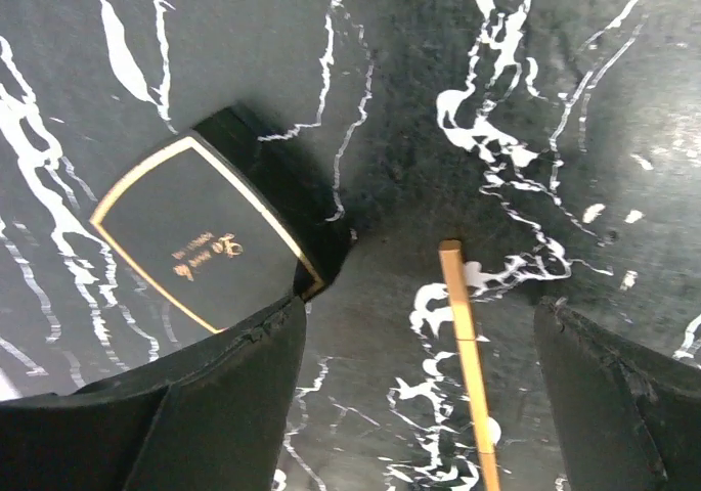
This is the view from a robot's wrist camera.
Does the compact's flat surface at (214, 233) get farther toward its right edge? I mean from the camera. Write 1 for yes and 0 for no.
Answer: 0
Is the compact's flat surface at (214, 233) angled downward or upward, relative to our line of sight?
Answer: down
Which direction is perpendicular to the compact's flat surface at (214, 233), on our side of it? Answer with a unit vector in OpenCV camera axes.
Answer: x=-0.31, y=0.55, z=-0.78
